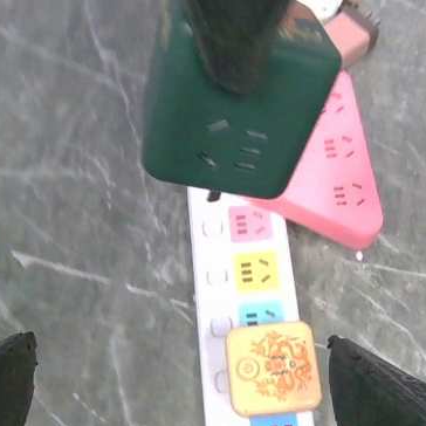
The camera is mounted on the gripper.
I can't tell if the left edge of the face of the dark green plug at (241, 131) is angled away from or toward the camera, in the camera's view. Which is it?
Toward the camera.
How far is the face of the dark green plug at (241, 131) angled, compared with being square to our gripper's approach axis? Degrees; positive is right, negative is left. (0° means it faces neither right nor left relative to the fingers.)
4
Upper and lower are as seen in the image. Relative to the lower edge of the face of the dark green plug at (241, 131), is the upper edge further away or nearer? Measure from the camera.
Nearer.
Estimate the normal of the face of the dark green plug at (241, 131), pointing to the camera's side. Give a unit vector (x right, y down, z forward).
(0.08, 0.66, -0.75)
